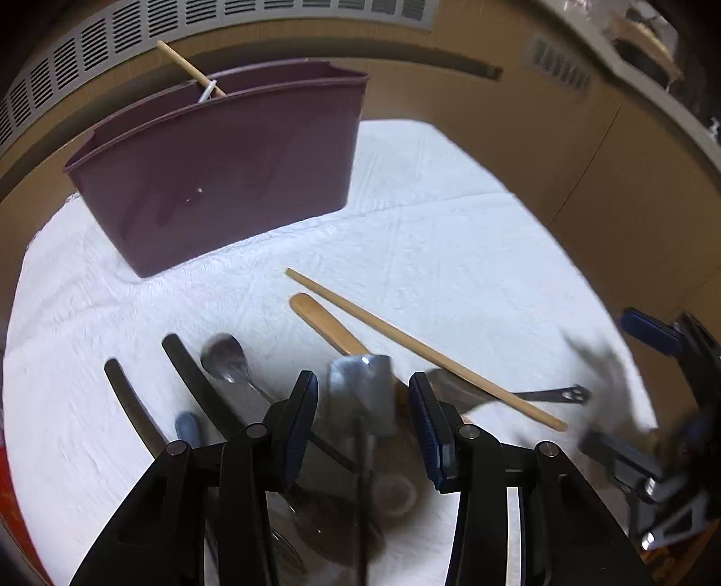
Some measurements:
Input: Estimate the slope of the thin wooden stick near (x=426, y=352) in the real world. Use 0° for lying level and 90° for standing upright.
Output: 2°.
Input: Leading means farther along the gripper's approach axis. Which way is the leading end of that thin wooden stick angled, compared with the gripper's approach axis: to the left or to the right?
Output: Left.
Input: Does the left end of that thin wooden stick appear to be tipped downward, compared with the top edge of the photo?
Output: No.
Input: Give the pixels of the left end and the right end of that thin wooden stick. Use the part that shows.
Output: (x=285, y=270) and (x=566, y=430)
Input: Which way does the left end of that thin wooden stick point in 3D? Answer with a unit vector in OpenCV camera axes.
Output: [-0.85, -0.48, 0.22]
